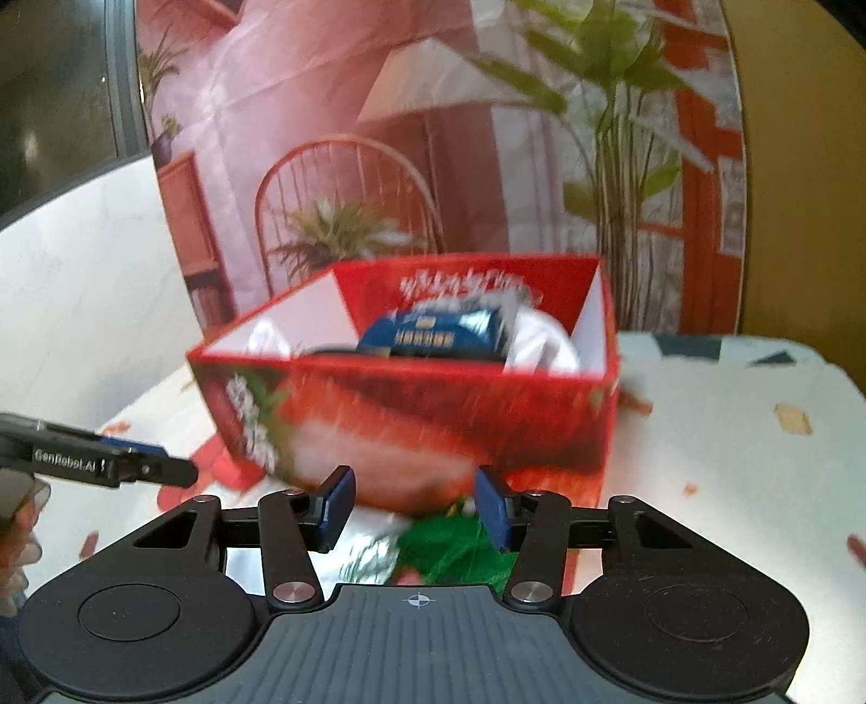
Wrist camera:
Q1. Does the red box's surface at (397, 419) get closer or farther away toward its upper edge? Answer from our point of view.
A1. Closer

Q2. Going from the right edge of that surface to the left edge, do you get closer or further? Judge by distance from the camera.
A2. Further

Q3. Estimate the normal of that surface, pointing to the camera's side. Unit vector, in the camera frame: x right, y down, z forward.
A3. [-0.36, 0.44, -0.82]

